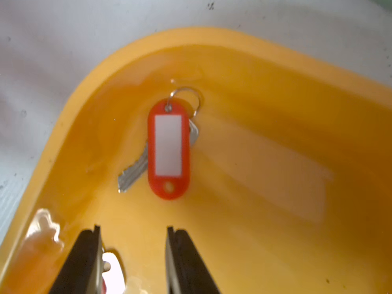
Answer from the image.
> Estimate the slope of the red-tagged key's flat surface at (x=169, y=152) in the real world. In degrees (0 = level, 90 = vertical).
1°
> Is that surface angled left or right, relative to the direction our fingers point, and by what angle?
Left by 9°
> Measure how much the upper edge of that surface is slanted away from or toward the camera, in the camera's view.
Toward by 5°
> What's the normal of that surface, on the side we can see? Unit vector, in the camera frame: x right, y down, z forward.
[0.08, 0.07, -0.99]
